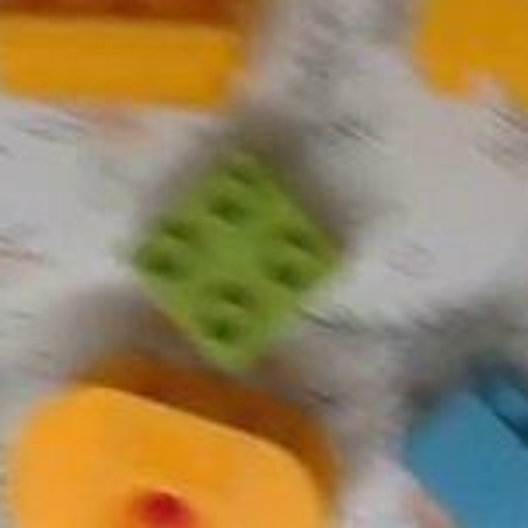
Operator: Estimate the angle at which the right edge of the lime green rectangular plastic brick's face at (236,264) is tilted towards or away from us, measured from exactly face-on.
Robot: Towards us by 8 degrees
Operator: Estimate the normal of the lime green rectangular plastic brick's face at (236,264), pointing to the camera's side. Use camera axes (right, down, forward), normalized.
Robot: (-0.11, 0.13, -0.99)
